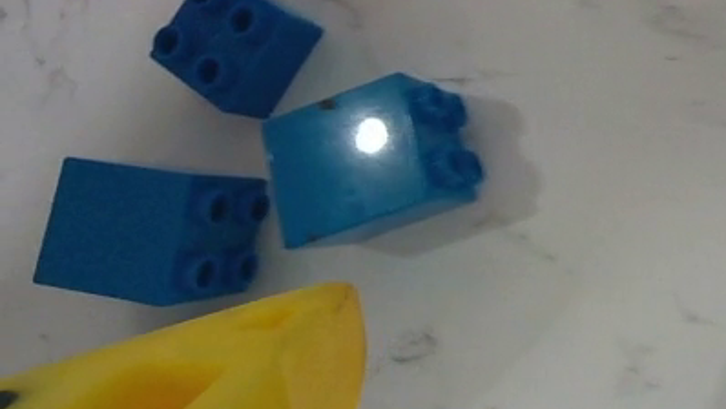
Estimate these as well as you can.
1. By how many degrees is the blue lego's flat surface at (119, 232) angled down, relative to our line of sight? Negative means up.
0
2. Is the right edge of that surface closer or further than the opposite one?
closer
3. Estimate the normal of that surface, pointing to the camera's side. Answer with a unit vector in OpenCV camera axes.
(-0.45, 0.00, -0.89)
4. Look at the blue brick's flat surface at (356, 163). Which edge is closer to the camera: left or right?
the right edge
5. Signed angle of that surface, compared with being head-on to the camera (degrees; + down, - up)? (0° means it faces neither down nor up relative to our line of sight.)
-4
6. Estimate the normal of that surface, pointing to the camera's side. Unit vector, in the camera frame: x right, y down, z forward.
(-0.45, -0.01, -0.89)
